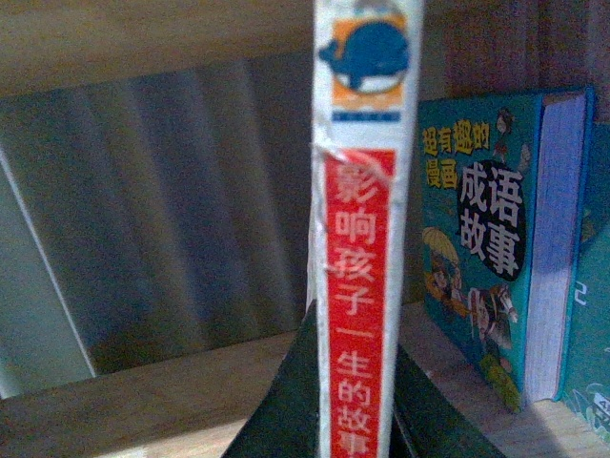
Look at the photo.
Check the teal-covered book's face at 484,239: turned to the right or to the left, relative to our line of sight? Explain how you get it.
Normal (right, down, forward): (-0.98, 0.17, -0.10)
Result: To the left

